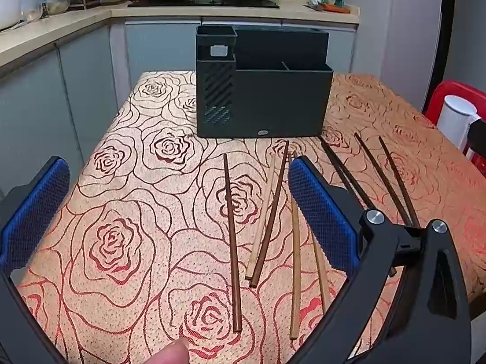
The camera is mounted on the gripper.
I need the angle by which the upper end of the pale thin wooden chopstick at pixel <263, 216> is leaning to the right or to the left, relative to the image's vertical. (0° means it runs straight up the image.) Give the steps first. Ends: upper <274, 152>; lower <247, 279>
Result: 12 deg right
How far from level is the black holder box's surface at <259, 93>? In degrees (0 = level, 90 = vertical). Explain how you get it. Normal (right, down, forward): (0.08, 0.69, -0.72)
Up: (0.10, -0.73, -0.68)
Result: 89 deg
